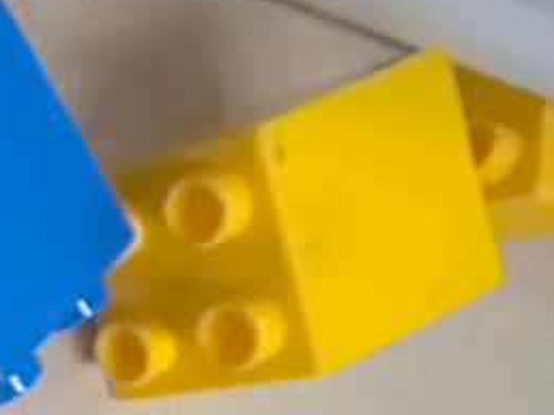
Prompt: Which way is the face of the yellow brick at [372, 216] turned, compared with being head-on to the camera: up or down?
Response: up

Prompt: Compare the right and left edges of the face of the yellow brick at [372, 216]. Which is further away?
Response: right

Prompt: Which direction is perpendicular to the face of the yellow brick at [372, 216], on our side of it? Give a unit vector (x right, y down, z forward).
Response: (0.79, -0.17, -0.59)

